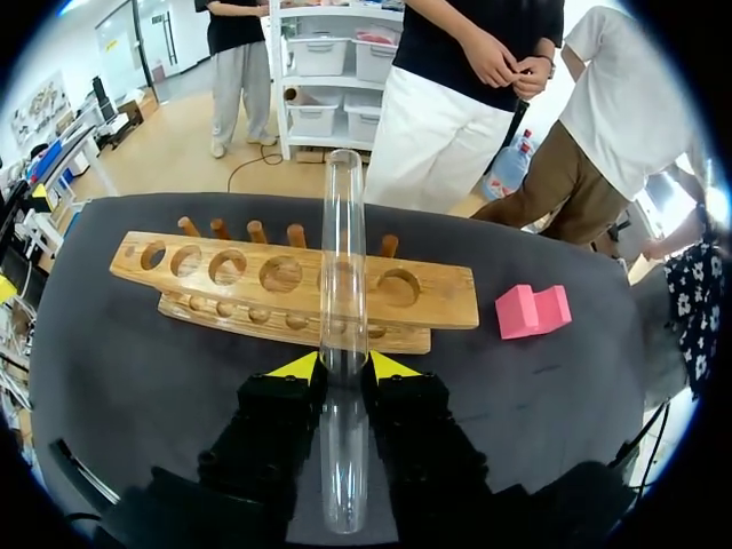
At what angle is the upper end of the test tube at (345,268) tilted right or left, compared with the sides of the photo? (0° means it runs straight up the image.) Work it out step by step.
Ends: upper (349,150); lower (343,387)
Result: 1° right
